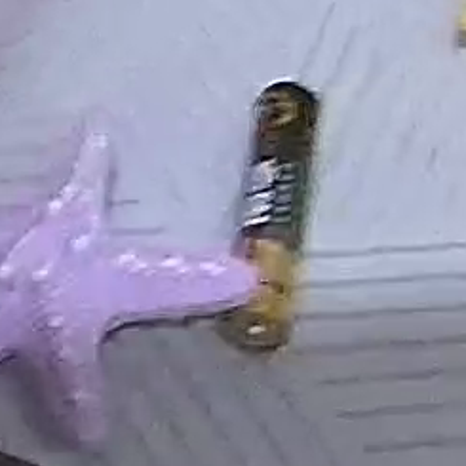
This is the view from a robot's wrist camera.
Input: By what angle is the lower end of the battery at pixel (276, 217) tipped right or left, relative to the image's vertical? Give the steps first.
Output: Ends: lower (264, 352); upper (283, 81)
Result: 4° left
